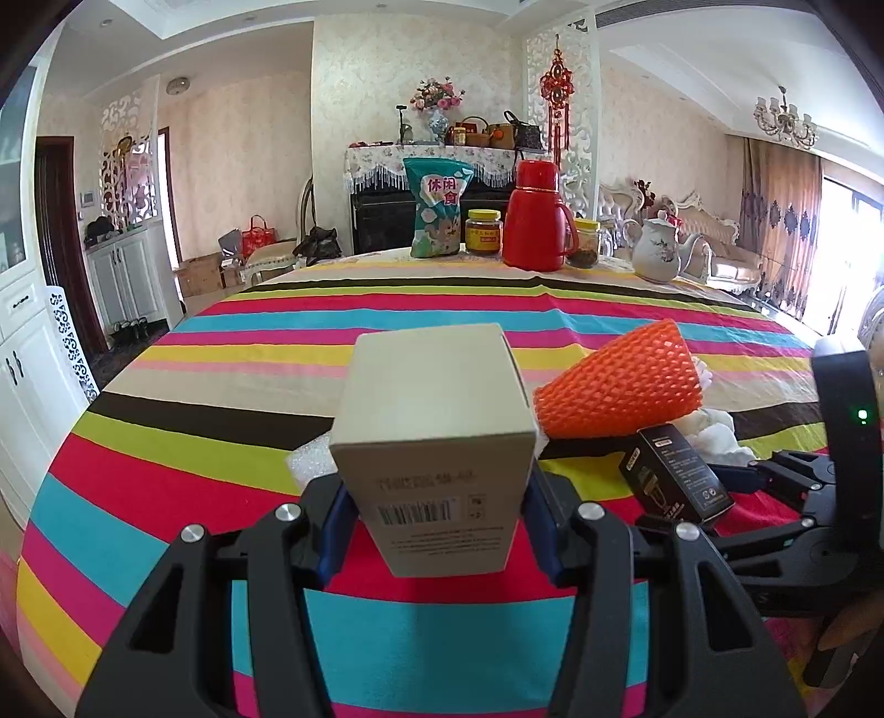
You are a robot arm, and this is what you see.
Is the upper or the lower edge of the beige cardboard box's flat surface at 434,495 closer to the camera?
Upper.

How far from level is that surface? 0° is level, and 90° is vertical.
86°.

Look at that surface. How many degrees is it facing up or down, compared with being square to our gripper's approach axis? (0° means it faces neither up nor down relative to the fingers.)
Down by 20°.

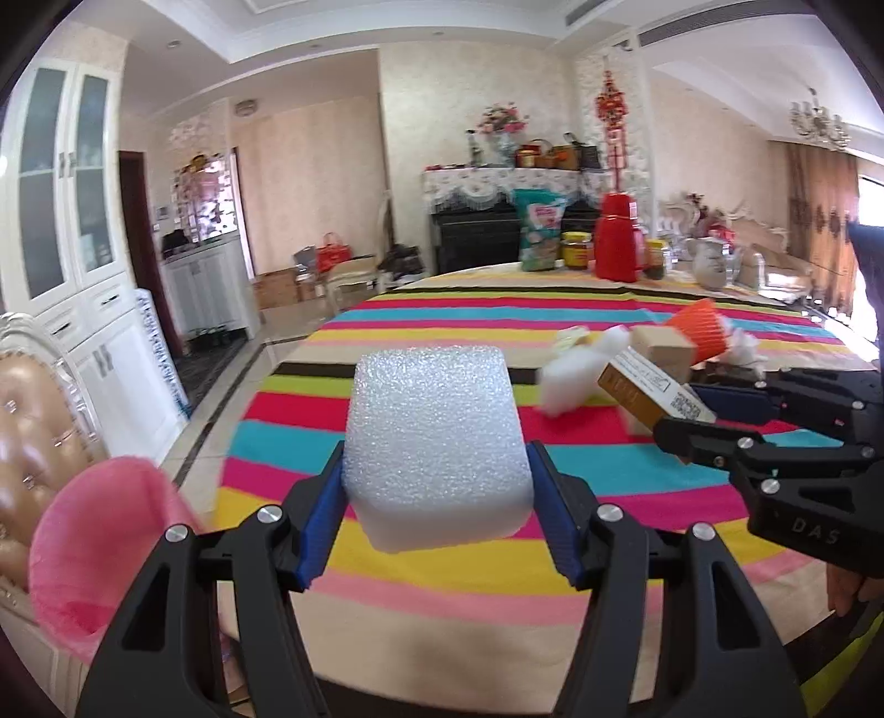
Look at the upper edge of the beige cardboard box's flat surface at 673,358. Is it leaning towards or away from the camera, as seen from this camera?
Towards.

